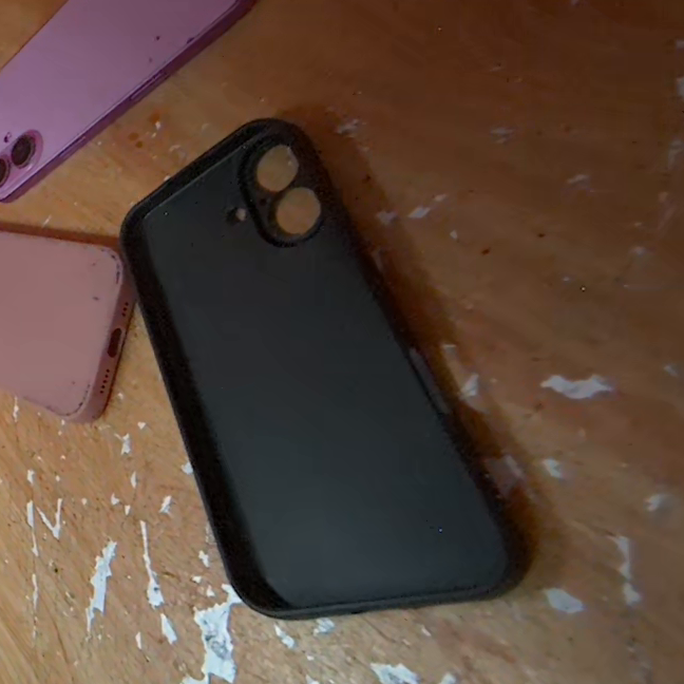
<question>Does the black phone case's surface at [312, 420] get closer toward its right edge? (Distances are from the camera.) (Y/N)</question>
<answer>Y</answer>
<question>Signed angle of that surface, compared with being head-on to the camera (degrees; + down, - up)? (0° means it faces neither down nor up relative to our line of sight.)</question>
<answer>-5</answer>
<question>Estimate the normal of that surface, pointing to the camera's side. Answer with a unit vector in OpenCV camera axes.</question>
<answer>x=-0.52, y=-0.13, z=-0.84</answer>
